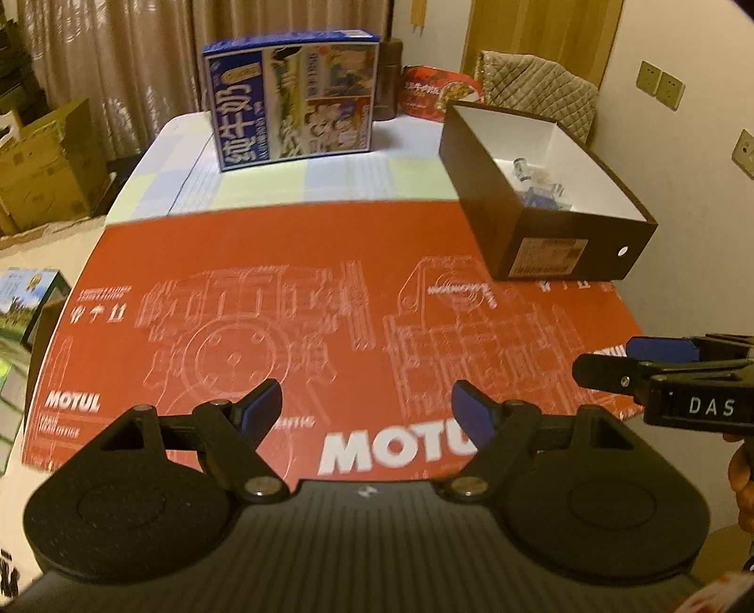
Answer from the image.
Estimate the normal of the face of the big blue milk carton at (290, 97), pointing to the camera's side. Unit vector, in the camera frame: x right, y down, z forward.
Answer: x=0.31, y=0.78, z=-0.55
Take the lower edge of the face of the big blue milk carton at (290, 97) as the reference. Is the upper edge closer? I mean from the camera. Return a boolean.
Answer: True
